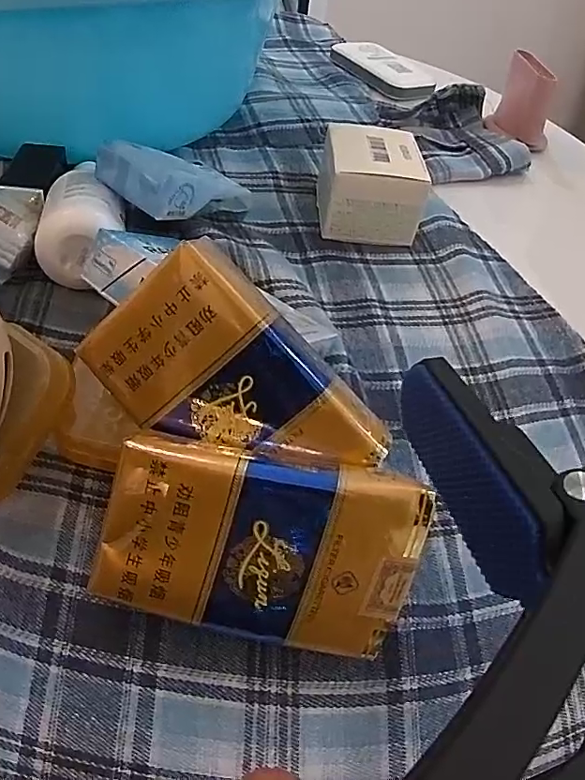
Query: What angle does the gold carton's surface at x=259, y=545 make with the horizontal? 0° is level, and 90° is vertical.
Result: 43°
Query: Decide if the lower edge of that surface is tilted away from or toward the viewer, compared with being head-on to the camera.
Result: Away
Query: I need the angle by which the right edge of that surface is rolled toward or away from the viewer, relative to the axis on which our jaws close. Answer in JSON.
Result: {"direction": "toward", "degrees": 14}
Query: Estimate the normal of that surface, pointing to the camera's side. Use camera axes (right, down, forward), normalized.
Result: x=-0.01, y=0.09, z=-1.00
